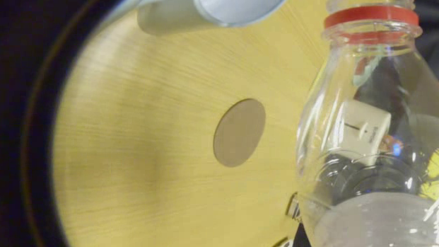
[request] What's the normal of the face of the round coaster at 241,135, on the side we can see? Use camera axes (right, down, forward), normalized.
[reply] [0.67, 0.26, -0.69]
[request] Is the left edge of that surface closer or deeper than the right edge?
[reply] Closer
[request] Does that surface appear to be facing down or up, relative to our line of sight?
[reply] Down
